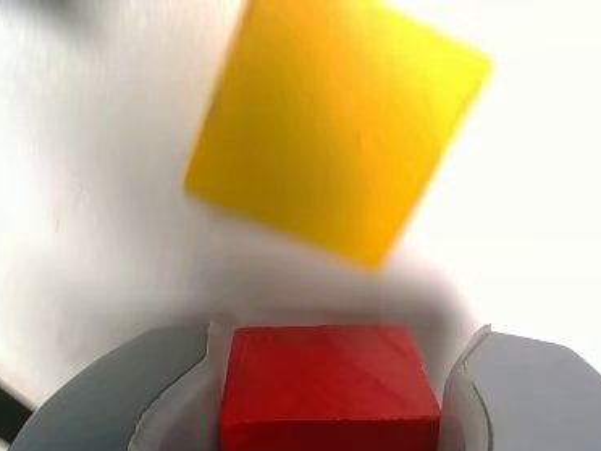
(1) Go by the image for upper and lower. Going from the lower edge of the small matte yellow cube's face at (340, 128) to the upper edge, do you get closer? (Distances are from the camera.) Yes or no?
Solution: Yes.
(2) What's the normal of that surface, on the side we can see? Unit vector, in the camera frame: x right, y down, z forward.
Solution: (0.07, 0.31, -0.95)
